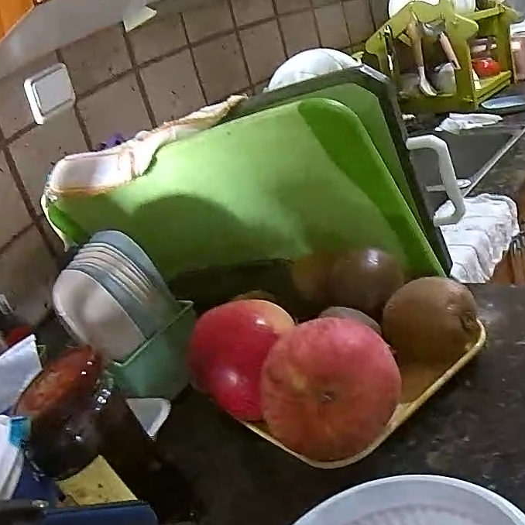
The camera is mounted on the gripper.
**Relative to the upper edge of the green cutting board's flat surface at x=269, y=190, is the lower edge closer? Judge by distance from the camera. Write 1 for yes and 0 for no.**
0

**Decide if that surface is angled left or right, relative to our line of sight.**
Left.

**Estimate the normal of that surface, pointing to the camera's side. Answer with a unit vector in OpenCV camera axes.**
[-0.35, 0.78, -0.51]

